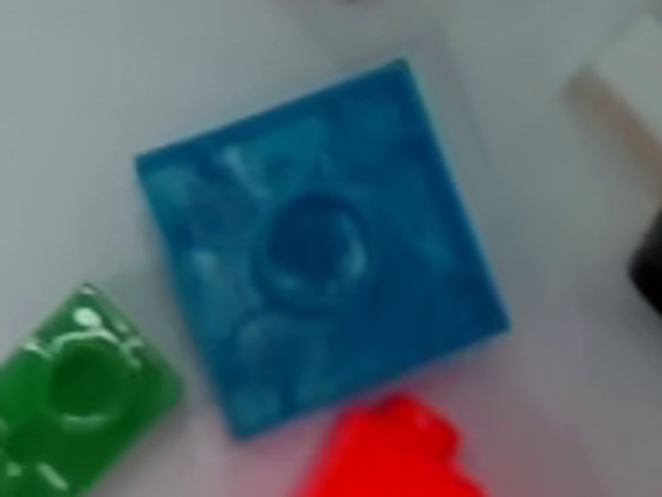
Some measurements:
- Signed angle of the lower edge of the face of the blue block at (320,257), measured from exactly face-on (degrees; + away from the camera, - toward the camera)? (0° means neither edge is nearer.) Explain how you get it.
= Normal (right, down, forward): (0.10, -0.09, -0.99)
Result: -5
